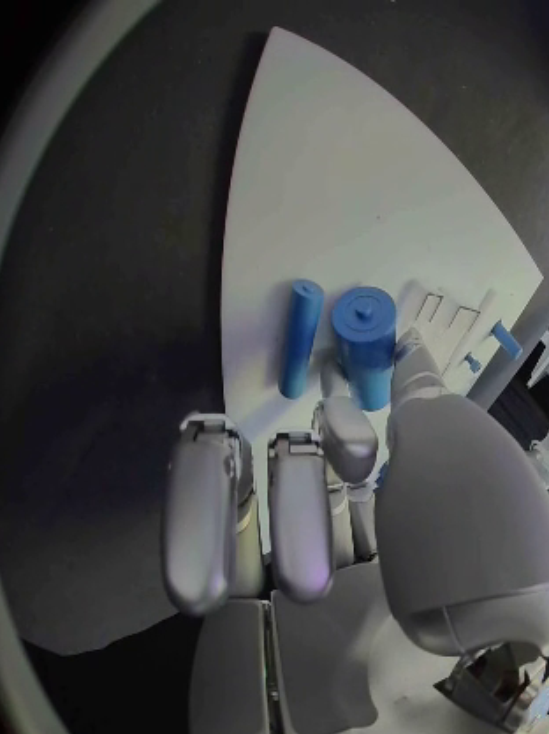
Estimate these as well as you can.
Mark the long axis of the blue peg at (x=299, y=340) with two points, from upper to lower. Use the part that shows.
(x=311, y=281) and (x=290, y=398)

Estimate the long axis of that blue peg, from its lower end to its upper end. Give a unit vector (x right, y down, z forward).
[0.09, -0.78, -0.62]

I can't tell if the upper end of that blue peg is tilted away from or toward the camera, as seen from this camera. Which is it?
Toward.

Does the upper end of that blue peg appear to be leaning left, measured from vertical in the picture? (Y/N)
N

